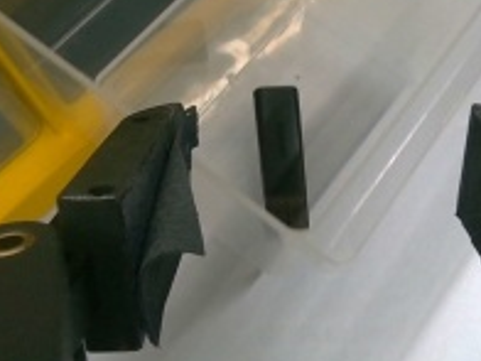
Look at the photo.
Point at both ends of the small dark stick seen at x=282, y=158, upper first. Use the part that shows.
x=275, y=87 and x=290, y=229

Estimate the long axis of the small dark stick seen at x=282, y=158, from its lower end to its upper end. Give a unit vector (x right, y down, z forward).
(-0.08, -0.96, 0.26)

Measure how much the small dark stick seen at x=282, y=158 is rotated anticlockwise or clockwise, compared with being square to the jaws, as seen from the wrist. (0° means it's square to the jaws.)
anticlockwise by 8°

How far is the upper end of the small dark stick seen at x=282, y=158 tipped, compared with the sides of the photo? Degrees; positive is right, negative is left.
-6

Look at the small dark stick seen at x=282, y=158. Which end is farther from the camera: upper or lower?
the upper end

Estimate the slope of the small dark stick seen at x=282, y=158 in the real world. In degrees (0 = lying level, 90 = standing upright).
5°

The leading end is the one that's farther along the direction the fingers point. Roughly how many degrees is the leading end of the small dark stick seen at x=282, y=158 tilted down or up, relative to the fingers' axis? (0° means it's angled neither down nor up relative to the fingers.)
up by 58°

